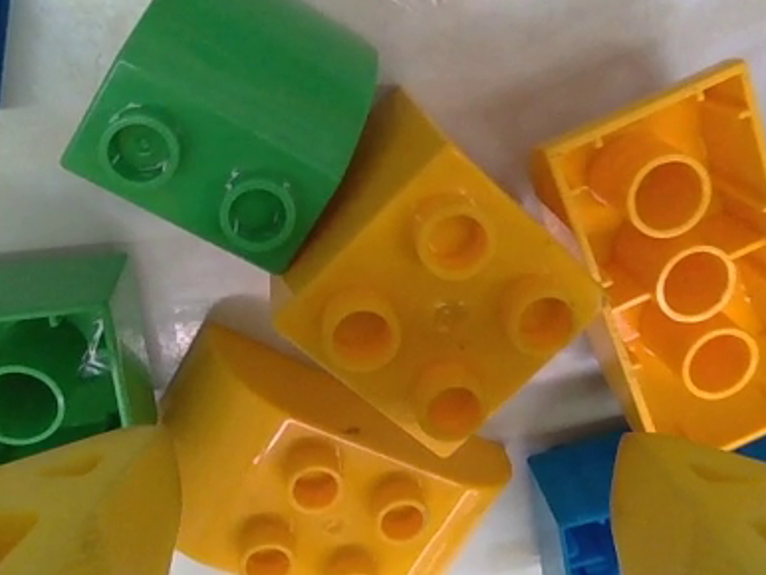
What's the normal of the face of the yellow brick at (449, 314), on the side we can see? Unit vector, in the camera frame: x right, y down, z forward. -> [0.10, 0.38, -0.92]
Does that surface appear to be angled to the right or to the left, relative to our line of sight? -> to the right
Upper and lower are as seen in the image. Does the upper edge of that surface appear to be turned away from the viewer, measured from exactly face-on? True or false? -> false
